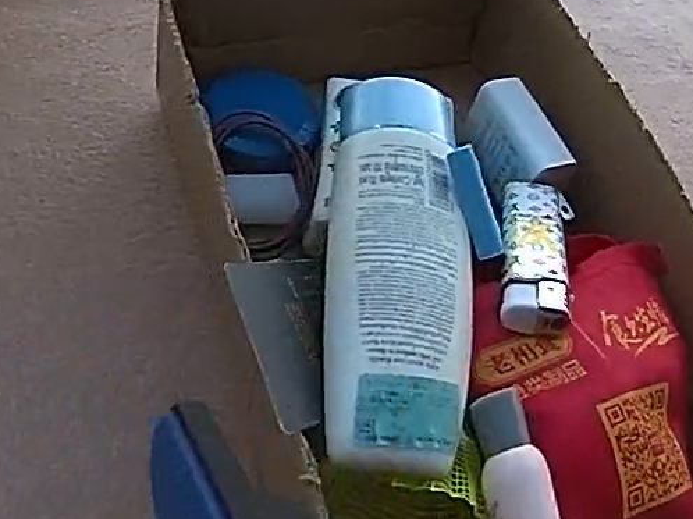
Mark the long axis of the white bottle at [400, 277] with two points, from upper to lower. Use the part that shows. [388, 76] and [395, 478]
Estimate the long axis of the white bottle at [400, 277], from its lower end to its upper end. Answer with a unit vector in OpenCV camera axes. (0.01, -0.81, 0.59)
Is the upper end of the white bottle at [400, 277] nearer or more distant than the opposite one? more distant
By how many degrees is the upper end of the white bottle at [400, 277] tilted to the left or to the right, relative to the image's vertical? 1 deg to the left
